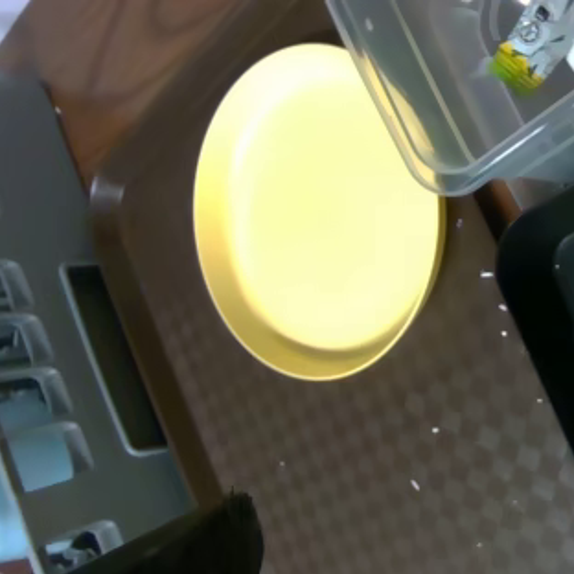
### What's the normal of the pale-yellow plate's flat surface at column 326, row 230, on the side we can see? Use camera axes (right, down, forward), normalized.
(-0.73, 0.05, -0.68)

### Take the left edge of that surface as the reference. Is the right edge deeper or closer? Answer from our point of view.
Closer.

